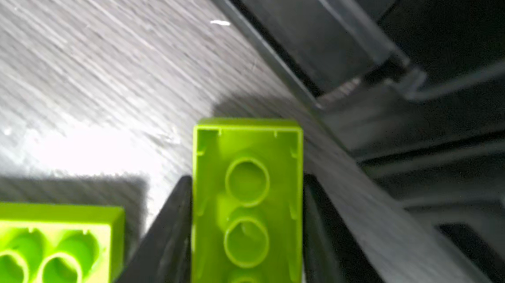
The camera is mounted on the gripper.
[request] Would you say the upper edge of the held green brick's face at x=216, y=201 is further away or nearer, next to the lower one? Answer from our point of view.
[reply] Nearer
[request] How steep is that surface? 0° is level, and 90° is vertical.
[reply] 7 degrees
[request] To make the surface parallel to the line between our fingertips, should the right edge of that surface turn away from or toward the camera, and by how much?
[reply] Turn it 2 degrees away from the camera
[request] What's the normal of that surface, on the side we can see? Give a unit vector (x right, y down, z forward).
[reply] [-0.01, 0.19, -0.98]
